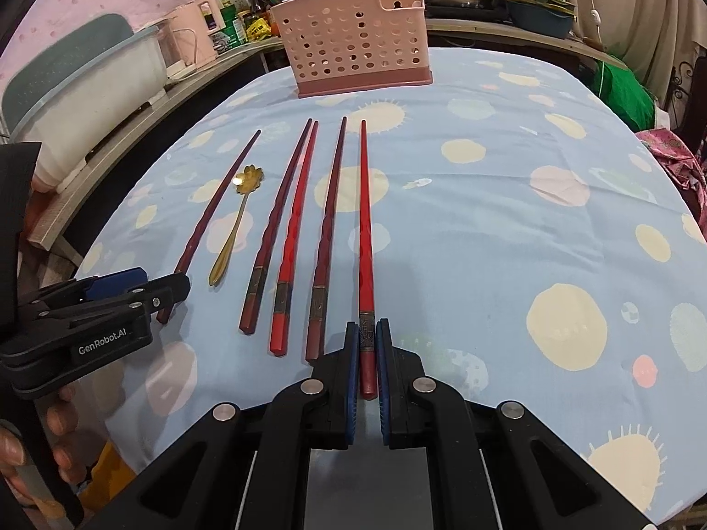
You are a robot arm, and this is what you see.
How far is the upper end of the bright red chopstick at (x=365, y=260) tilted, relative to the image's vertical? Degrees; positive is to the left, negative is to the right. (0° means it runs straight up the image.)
1
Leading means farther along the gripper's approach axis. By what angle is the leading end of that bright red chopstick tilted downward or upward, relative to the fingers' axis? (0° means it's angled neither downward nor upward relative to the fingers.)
Up by 37°.
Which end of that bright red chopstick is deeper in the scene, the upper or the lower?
Upper.
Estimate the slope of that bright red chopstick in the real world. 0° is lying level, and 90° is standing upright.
1°.
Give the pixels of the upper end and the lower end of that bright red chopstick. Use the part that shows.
(x=363, y=120) and (x=368, y=400)
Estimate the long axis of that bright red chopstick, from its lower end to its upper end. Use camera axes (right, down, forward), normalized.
[0.01, -0.80, 0.60]
